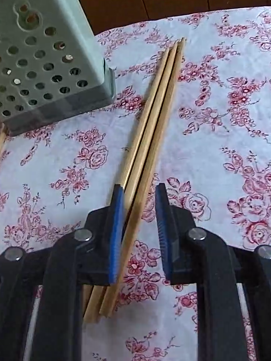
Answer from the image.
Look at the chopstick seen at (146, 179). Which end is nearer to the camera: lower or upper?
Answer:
lower
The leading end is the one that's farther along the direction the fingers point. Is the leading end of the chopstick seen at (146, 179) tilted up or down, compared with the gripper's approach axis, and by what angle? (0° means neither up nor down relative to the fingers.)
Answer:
up by 43°
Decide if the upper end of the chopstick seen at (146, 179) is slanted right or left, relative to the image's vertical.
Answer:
right
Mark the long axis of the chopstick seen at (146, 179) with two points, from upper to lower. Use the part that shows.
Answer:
(183, 38) and (105, 316)
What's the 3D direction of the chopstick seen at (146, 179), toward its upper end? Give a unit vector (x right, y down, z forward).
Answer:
x=0.27, y=-0.90, z=0.34
